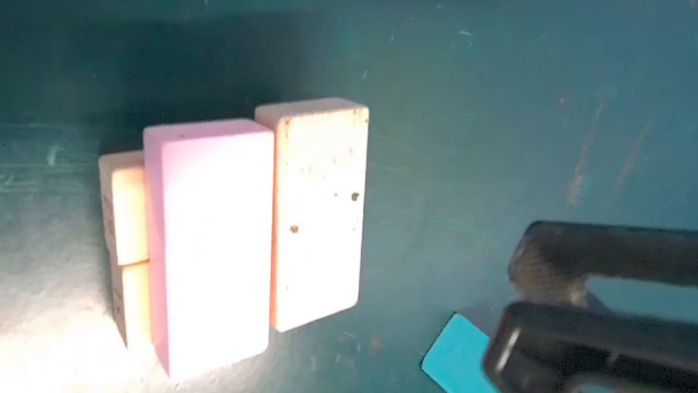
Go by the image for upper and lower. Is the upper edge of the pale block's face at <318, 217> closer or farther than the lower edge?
closer
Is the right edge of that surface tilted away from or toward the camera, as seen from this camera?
away
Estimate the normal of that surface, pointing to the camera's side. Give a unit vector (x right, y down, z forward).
[0.60, 0.33, -0.73]
